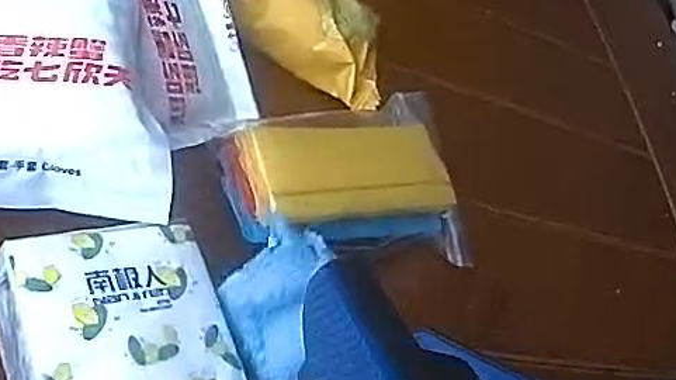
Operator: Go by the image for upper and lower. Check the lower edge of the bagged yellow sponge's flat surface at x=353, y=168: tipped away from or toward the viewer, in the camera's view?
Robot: Toward the viewer.
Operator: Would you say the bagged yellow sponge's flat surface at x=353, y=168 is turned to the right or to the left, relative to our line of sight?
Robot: To the right.
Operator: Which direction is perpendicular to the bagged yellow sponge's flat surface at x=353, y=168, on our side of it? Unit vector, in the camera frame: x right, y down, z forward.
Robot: [0.57, -0.46, -0.68]
